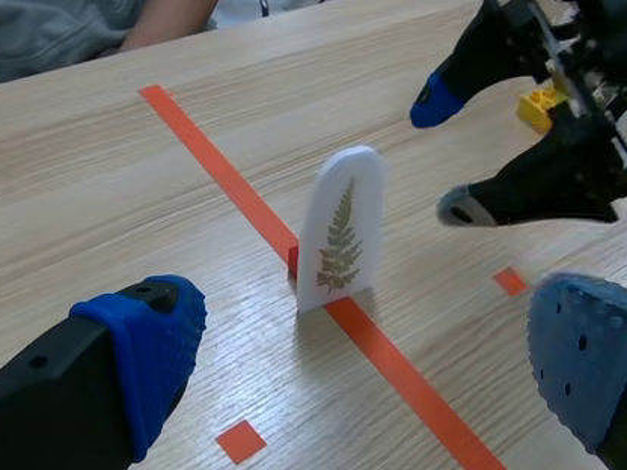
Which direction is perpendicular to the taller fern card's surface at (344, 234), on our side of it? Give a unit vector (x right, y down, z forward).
[0.50, 0.68, -0.54]
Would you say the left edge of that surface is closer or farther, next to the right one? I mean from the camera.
Closer.
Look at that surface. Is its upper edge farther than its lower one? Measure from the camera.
Nope.
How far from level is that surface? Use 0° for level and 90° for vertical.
87°.
